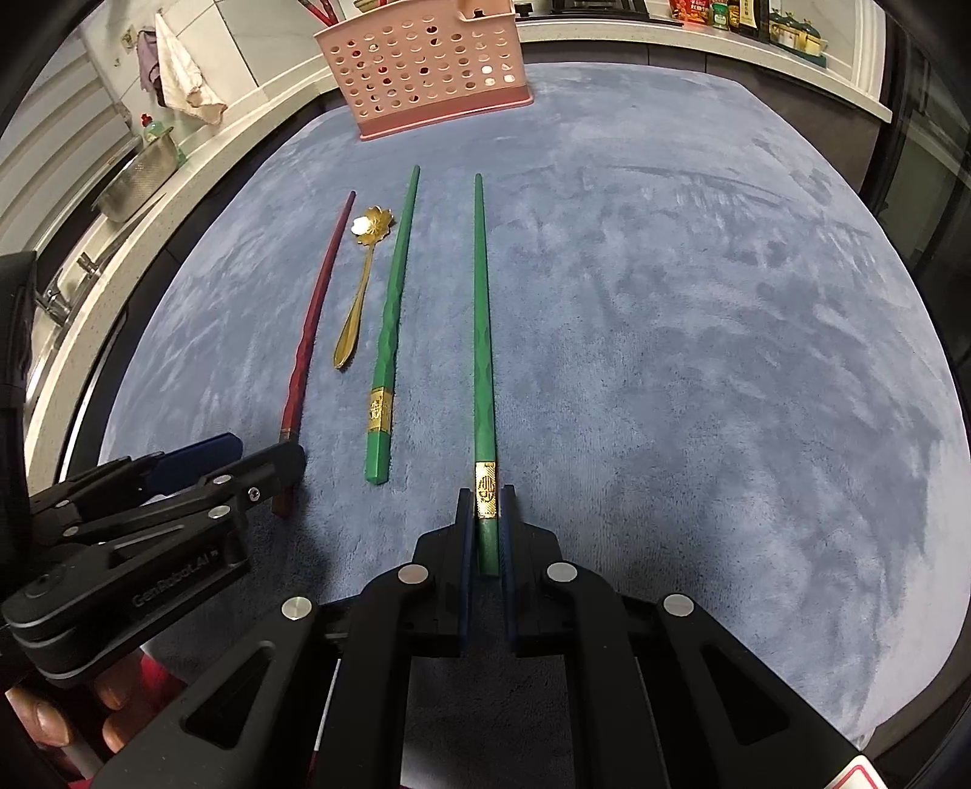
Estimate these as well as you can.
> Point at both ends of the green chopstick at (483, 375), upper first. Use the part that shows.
(478, 173) and (489, 577)
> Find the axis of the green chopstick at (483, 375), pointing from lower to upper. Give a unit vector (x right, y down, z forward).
[-0.02, -0.87, 0.49]
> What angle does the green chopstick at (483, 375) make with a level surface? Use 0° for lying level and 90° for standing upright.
1°
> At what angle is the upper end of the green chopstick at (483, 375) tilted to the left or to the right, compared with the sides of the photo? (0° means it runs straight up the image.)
1° left
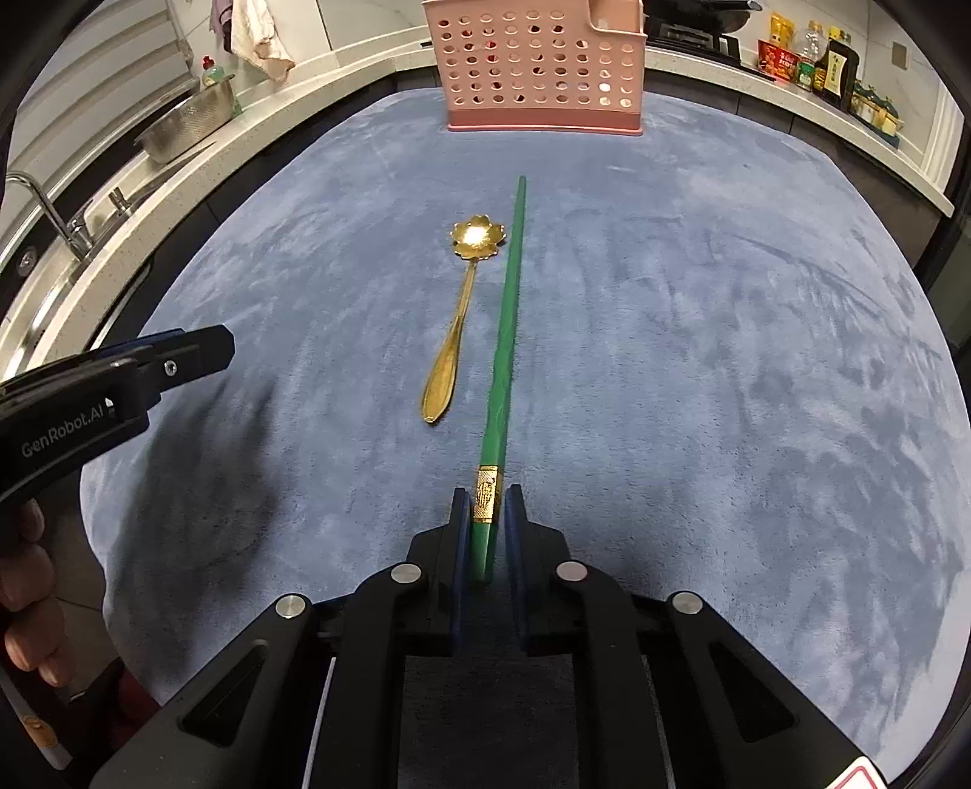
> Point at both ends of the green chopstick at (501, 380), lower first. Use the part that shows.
(477, 584) and (523, 175)
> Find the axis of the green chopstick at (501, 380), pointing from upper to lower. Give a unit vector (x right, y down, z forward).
[-0.12, 0.86, -0.50]
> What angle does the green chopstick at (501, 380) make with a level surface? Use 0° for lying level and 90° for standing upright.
1°
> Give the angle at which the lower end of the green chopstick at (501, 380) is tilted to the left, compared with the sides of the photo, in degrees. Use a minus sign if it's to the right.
6
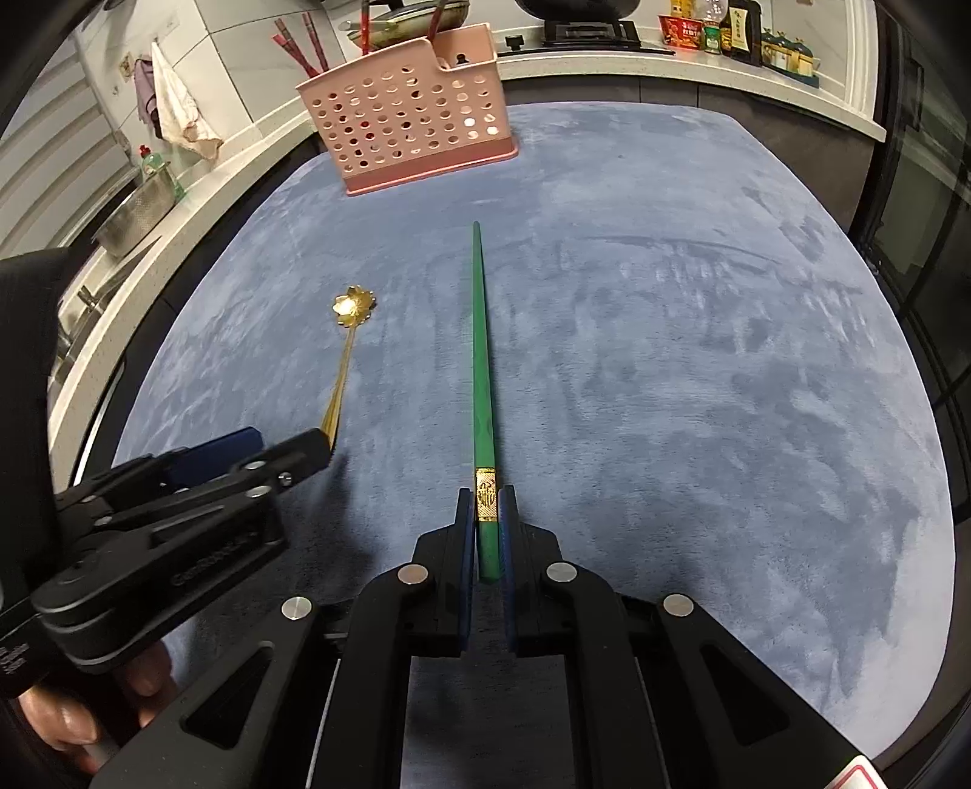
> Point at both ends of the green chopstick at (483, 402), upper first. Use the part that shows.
(475, 221) and (490, 582)
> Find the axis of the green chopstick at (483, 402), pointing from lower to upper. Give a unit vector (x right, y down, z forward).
[-0.04, -0.74, 0.67]
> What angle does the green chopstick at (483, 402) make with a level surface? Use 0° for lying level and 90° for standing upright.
10°
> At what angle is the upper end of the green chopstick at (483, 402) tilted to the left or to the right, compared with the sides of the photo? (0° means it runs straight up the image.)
2° left
